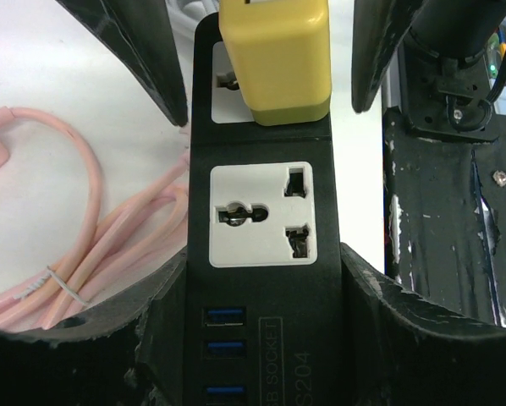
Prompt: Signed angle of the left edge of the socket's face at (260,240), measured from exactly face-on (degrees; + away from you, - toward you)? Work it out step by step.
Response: Normal (right, down, forward): [-0.09, -0.24, -0.97]
Result: 4

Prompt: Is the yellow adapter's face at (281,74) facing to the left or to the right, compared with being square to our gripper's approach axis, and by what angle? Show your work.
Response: Normal (right, down, forward): [0.01, 0.95, -0.31]
Fingers: [0.03, -0.77, 0.64]
Result: 1° right

